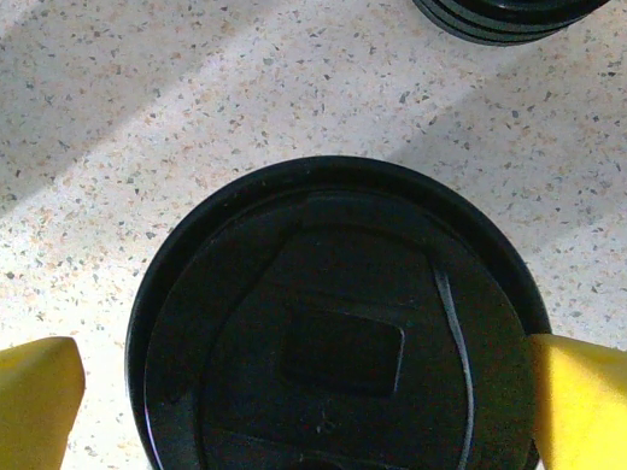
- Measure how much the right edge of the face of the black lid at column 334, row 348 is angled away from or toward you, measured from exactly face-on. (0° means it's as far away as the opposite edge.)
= 0°
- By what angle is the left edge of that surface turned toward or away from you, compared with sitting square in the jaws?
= away from me by 4°
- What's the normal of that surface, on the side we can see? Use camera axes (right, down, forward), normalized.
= [-0.04, 0.03, -1.00]
